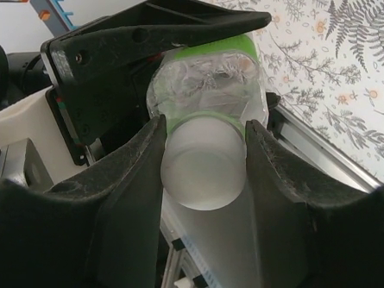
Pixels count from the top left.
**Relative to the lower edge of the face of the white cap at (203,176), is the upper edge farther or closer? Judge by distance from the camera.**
closer

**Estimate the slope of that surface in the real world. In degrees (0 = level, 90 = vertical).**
56 degrees

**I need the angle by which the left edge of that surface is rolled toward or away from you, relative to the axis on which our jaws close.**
0 degrees

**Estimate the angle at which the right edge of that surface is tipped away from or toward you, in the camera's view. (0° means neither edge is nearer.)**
2 degrees toward

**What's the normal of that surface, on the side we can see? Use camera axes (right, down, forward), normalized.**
[-0.06, 0.39, -0.92]

